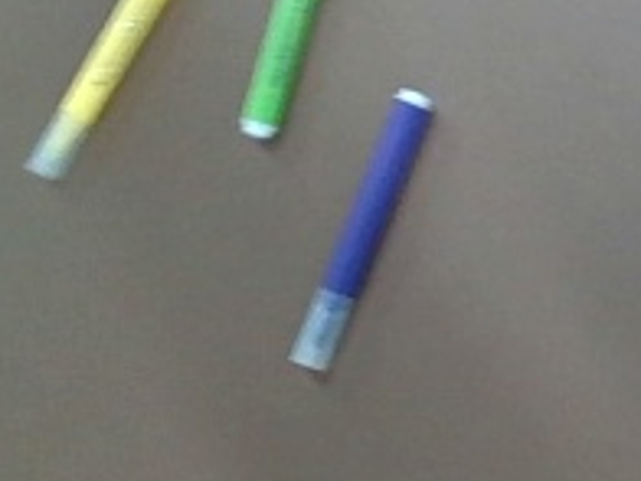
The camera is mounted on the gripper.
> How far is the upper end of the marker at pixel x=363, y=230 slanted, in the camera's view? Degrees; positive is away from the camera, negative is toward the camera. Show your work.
Ends: upper x=420, y=93; lower x=307, y=369
Axis, lower to upper (right, down, forward): (0.37, -0.93, -0.03)
Result: -1
